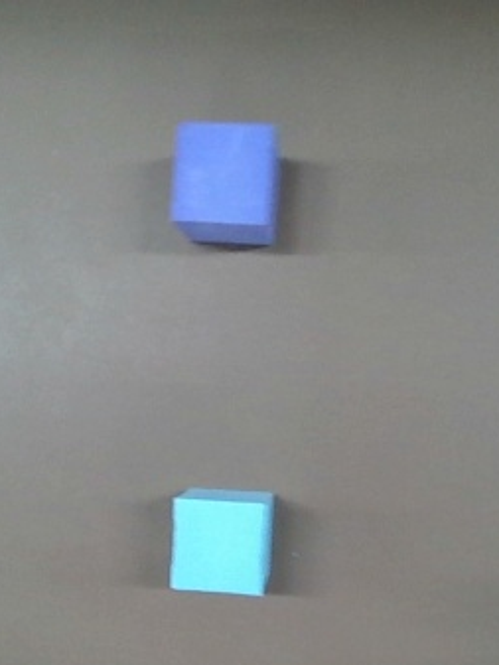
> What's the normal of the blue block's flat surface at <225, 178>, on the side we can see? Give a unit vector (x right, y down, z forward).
[-0.07, -0.07, -0.99]
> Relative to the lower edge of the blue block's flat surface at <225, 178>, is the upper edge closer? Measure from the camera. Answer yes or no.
No
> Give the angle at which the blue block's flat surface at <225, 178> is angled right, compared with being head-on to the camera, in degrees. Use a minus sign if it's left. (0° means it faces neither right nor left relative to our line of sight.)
-6
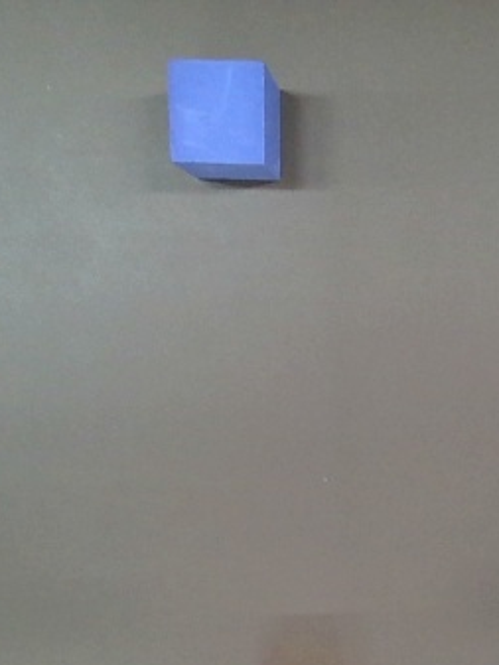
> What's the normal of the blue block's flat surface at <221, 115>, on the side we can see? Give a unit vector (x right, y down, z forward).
[-0.18, 0.04, -0.98]
